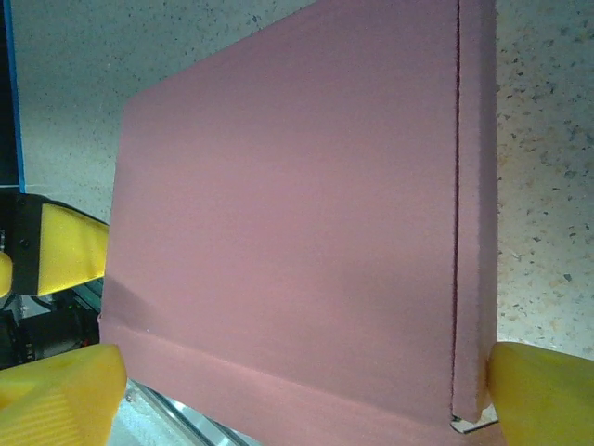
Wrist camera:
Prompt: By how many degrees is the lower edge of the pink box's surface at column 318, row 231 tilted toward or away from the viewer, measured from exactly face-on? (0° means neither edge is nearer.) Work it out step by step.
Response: Normal (right, down, forward): x=-0.63, y=-0.11, z=-0.77
Result: toward the viewer by 6°

